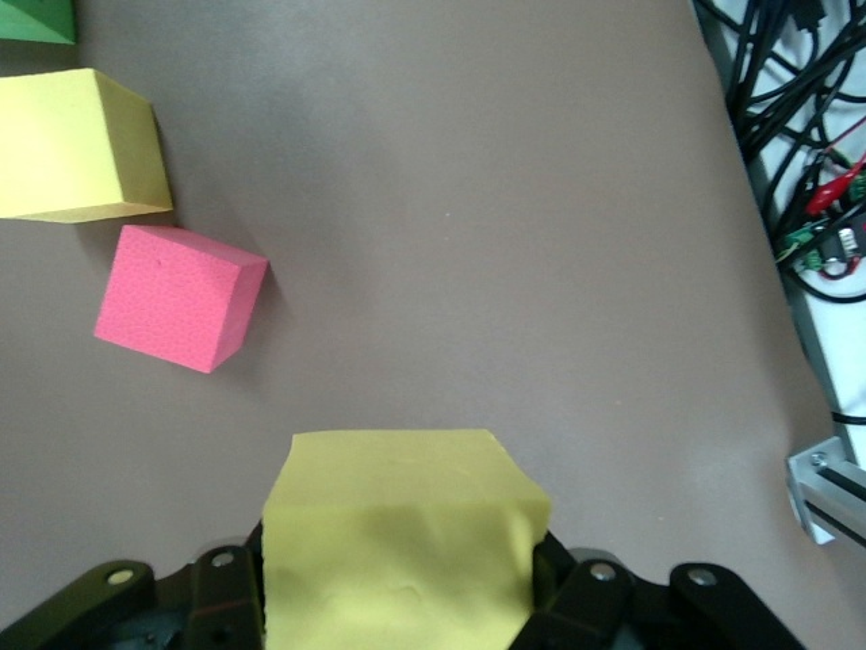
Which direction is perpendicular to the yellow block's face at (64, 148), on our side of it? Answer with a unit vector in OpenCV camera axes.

(0.09, 0.16, -0.98)

